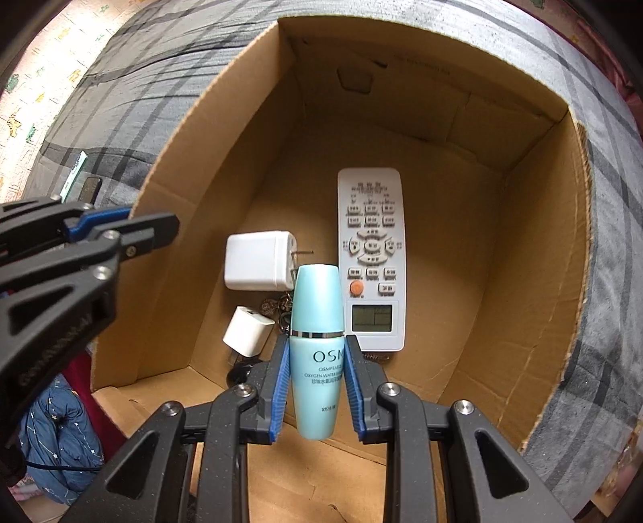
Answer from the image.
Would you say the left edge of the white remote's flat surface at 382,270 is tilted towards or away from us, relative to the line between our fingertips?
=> away
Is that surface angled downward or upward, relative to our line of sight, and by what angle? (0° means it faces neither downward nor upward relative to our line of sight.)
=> 3 deg up
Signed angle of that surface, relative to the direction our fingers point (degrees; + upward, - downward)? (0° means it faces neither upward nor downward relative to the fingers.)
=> 16
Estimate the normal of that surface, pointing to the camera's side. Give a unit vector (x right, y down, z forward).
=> x=-0.16, y=-0.08, z=-0.98
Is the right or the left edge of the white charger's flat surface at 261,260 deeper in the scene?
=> left
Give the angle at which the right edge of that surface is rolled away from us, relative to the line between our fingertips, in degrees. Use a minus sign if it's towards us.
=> -10
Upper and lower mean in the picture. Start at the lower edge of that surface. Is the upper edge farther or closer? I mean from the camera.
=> farther
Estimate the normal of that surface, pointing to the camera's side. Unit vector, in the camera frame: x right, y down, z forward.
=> x=-0.14, y=-0.22, z=-0.97
